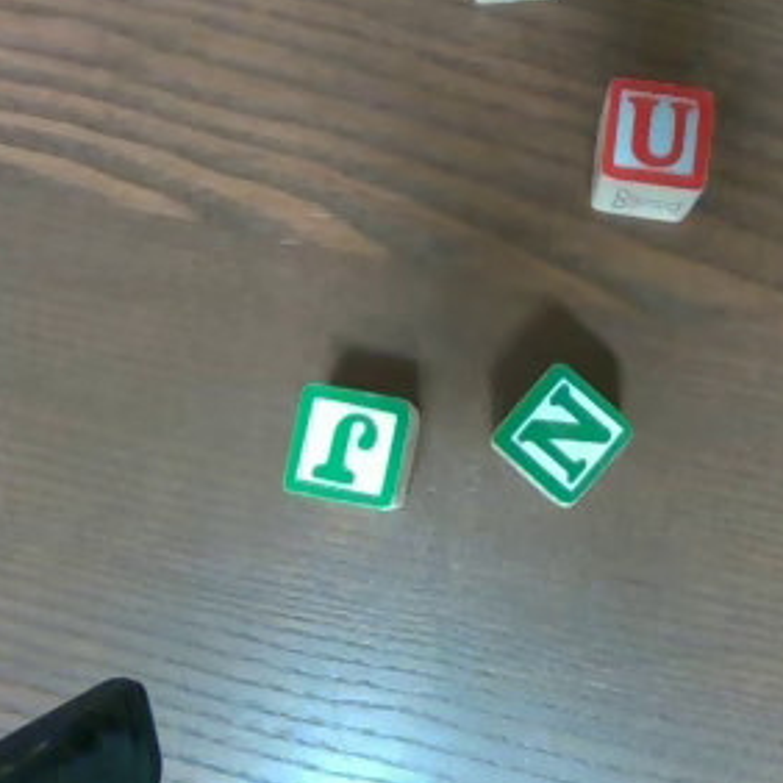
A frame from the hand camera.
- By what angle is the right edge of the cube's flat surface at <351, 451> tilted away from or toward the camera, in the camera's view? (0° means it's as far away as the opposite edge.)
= toward by 9°
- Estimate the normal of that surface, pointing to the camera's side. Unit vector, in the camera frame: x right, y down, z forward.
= x=-0.11, y=-0.10, z=-0.99
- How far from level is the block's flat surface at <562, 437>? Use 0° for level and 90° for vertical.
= 0°
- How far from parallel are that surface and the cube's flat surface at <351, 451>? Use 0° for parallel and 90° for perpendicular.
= 1°
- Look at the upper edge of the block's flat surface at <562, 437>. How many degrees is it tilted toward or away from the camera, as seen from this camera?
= away by 3°
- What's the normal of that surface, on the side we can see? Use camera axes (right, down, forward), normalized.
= x=-0.12, y=-0.11, z=-0.99
